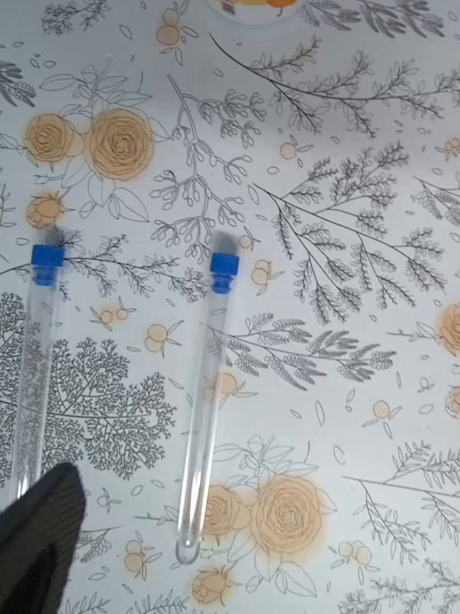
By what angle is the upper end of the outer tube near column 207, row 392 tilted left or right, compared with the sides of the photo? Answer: 7° right
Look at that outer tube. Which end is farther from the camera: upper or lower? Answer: lower
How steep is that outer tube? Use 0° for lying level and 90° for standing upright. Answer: 0°
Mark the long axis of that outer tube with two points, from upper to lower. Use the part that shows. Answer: column 225, row 253 and column 185, row 564
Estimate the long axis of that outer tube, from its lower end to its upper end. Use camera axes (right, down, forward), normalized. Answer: (0.13, -0.98, -0.14)
